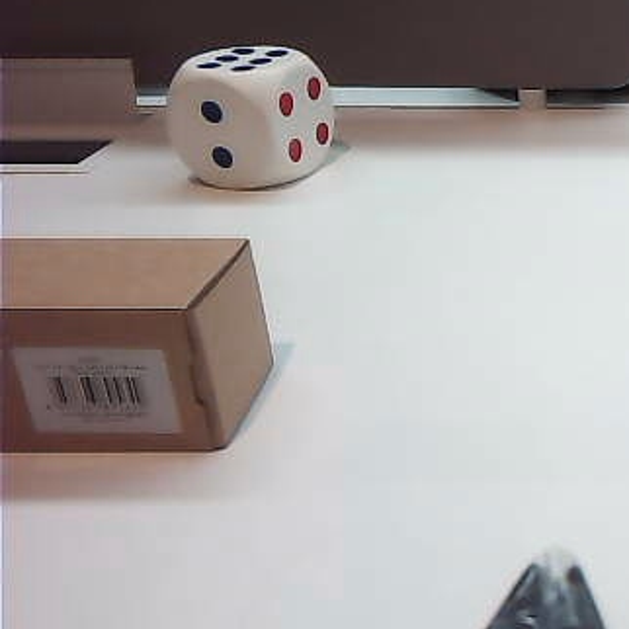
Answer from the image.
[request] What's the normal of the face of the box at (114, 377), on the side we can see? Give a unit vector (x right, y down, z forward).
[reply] (-0.29, 0.47, -0.83)
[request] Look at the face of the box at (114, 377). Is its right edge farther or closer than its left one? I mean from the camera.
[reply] closer
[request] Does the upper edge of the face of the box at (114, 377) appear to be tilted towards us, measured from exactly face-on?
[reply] yes
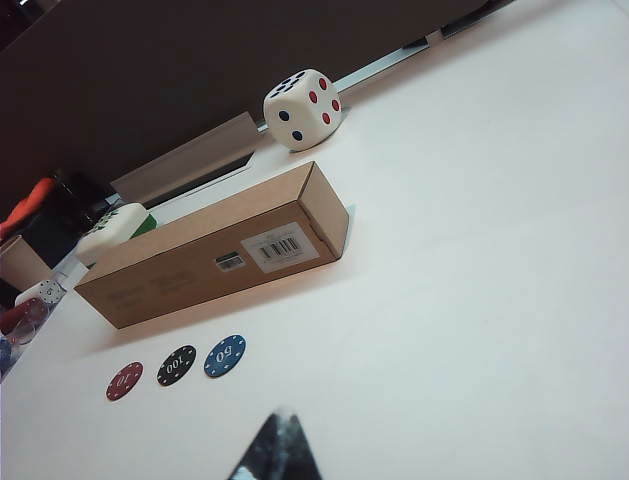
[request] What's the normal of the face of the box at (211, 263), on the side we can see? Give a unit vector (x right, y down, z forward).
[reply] (-0.23, 0.60, -0.77)
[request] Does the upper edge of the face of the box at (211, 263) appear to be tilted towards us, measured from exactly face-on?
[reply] yes
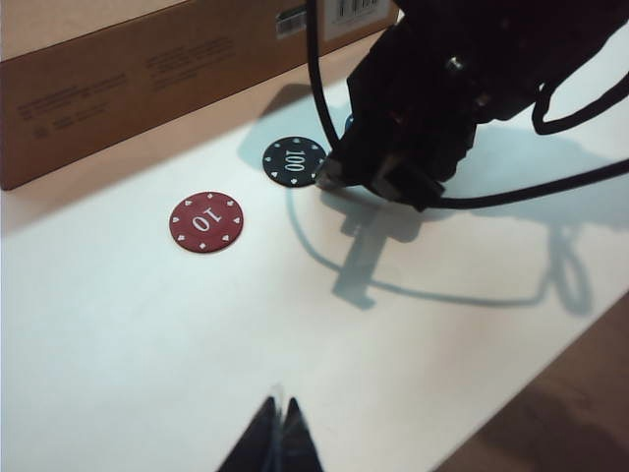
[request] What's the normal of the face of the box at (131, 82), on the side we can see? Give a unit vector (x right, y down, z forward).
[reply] (0.59, 0.66, -0.46)
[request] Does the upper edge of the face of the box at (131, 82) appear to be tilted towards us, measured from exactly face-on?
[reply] yes
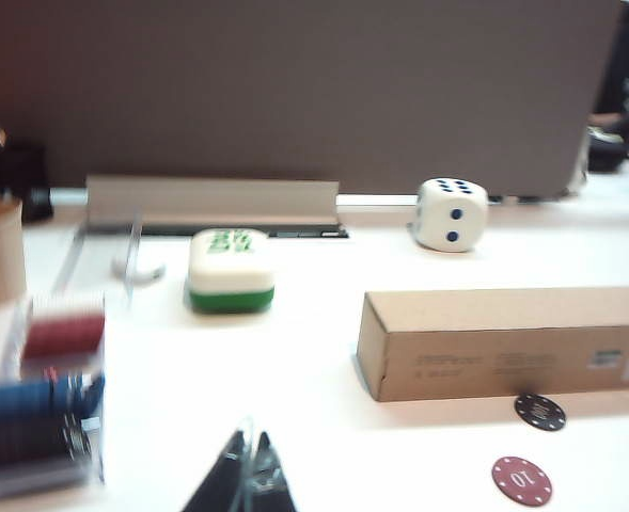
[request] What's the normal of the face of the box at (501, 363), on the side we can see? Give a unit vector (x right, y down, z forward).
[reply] (0.17, 0.40, -0.90)
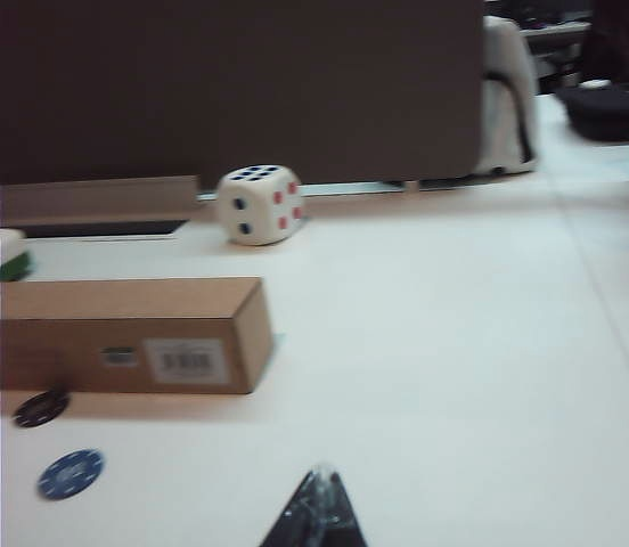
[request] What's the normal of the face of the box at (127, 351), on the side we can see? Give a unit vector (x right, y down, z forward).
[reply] (-0.24, 0.41, -0.88)
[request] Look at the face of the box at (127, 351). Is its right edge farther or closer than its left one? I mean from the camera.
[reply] closer
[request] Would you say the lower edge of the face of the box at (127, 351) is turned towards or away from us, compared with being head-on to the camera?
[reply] away
